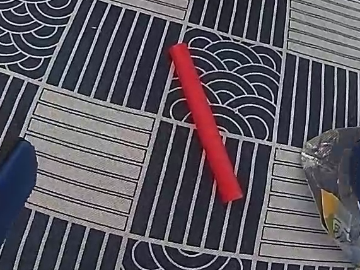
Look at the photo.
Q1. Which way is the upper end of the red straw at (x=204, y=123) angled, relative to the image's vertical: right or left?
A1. Left

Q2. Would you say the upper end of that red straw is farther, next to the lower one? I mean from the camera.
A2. Yes

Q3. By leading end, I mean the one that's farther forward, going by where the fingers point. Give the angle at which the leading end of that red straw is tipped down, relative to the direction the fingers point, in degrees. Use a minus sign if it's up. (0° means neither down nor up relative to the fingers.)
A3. -44

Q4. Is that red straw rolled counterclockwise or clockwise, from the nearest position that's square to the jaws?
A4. Counterclockwise

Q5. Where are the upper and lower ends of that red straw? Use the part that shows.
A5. (x=174, y=44) and (x=234, y=201)

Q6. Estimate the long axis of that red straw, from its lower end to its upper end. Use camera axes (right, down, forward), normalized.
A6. (-0.32, -0.91, 0.25)

